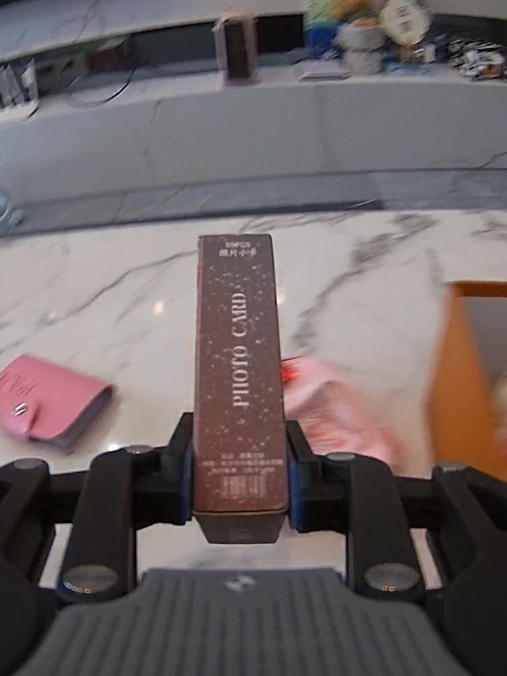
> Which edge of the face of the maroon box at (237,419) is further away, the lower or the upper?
Upper
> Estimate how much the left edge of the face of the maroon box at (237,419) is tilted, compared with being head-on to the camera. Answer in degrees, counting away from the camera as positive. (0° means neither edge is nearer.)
3
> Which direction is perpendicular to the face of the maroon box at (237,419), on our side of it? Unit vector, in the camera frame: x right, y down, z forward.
(-0.03, -0.46, -0.89)
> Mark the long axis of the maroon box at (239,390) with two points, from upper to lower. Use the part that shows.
(237,235) and (242,543)
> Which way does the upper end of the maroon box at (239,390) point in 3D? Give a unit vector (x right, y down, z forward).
(-0.03, -0.88, 0.47)
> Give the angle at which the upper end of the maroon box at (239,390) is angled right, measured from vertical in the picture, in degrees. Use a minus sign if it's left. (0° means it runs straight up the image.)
-1
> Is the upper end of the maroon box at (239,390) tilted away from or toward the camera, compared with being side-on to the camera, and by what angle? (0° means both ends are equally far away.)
25 degrees away
